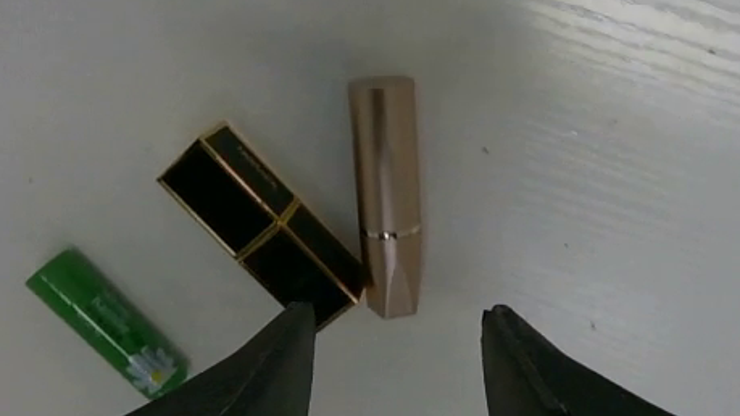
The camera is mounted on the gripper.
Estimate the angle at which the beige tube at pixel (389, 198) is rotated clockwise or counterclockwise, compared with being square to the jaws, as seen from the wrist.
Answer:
3 deg counterclockwise.
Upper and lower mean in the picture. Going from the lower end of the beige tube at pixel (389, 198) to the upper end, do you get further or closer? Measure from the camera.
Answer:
Closer.
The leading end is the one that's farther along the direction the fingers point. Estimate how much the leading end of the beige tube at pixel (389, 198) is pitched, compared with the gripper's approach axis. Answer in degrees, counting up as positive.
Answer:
63
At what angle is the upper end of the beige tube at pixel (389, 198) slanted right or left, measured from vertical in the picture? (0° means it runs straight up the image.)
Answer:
3 deg left.
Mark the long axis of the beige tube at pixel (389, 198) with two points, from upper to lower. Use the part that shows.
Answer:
(382, 77) and (396, 316)
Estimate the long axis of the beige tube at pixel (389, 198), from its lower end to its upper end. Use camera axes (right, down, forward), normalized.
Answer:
[-0.06, -0.93, -0.35]
